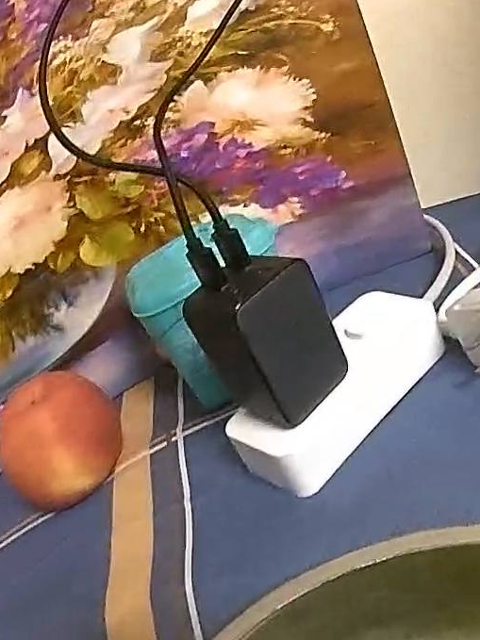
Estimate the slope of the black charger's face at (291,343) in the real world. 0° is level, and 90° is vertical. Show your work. Normal (right, down, forward): (0.59, 0.13, -0.80)
Up: (-0.40, -0.80, -0.45)
Result: 89 degrees
